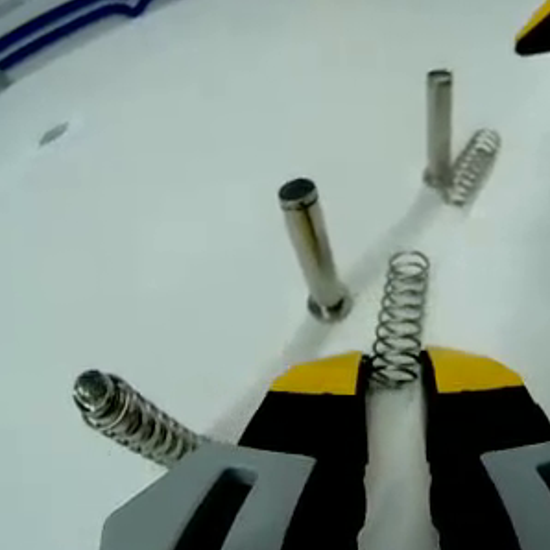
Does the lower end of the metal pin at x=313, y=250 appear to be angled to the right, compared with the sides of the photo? Yep.
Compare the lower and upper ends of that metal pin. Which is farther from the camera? The lower end.
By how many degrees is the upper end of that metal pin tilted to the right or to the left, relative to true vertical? To the left by 1 deg.
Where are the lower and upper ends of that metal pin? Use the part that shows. x=336, y=319 and x=292, y=180
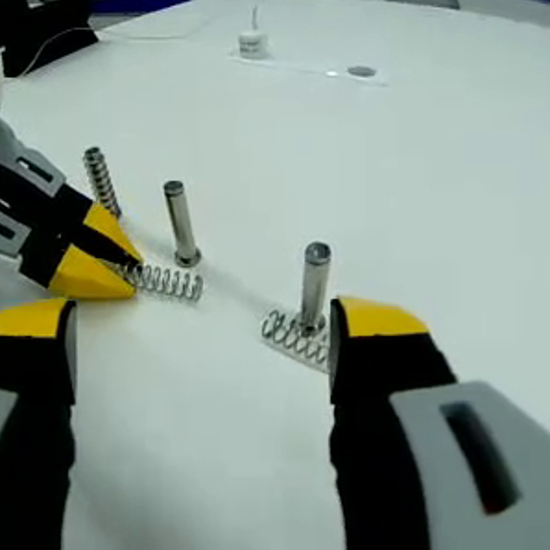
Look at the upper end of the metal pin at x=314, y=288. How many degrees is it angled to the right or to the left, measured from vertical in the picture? To the right by 6 deg.
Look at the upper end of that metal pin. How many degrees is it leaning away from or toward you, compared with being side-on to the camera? Toward me by 53 deg.
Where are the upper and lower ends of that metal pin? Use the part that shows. x=318, y=242 and x=309, y=333
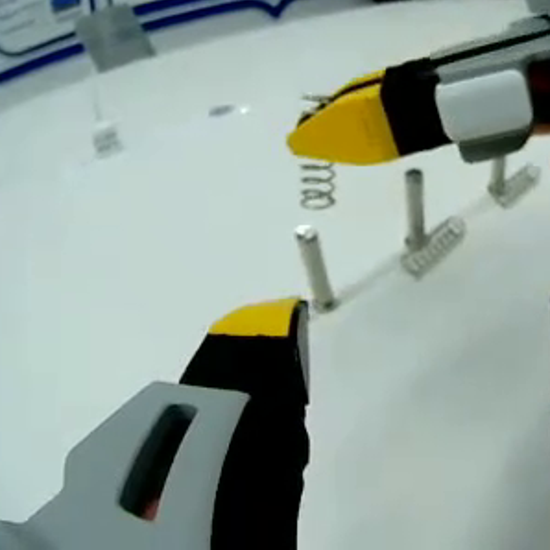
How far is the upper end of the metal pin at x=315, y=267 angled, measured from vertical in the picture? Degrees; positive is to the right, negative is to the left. -16
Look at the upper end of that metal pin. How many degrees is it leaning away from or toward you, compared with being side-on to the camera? Toward me by 44 deg.
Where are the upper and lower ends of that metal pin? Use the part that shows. x=303, y=225 and x=328, y=309
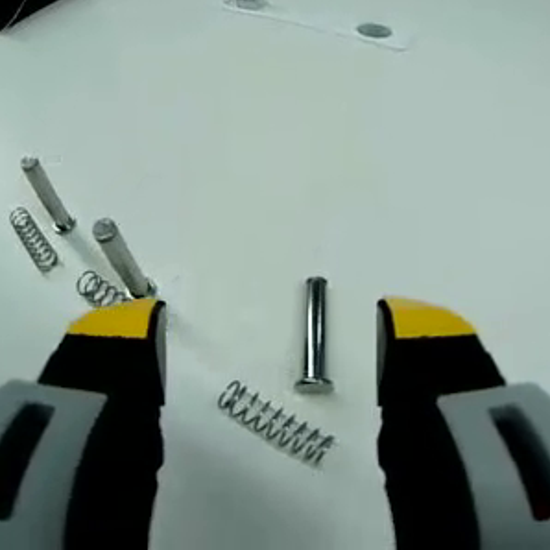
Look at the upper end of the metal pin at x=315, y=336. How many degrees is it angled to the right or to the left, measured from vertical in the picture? To the right by 2 deg.
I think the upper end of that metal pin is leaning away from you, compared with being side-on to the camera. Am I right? Yep.
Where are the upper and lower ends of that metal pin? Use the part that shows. x=316, y=277 and x=313, y=394
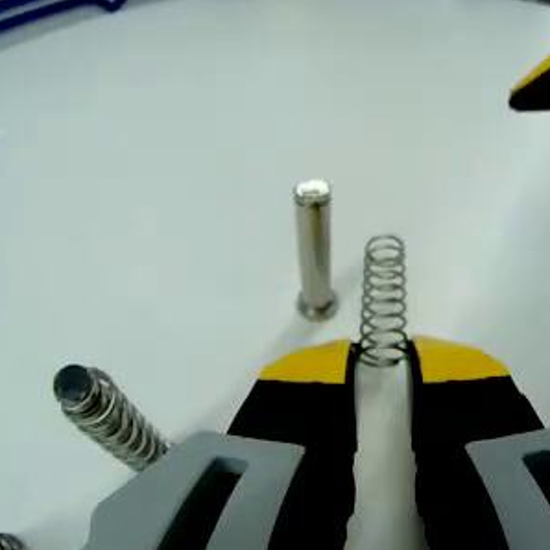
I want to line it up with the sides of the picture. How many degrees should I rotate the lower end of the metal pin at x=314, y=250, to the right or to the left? Turn it to the left by 2 deg.
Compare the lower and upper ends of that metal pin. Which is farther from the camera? The lower end.
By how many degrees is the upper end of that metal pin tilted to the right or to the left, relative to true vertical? 0 deg.
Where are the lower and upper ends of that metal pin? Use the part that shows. x=317, y=320 and x=313, y=179
